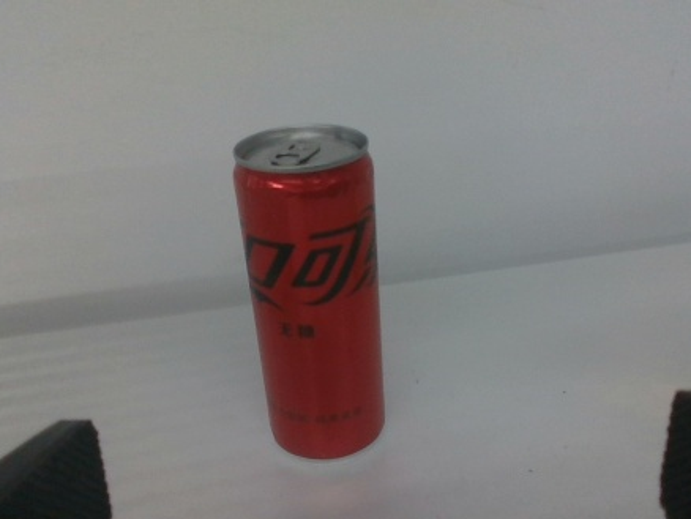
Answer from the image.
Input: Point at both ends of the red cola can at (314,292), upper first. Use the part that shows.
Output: (297,126) and (330,457)
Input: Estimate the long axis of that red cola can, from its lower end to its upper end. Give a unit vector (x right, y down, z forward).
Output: [-0.06, -0.88, -0.46]
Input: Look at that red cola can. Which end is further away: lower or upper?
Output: the lower end
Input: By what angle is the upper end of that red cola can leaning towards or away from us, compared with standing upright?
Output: towards us by 2°
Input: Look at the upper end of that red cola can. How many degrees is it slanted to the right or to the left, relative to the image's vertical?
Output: to the left by 6°
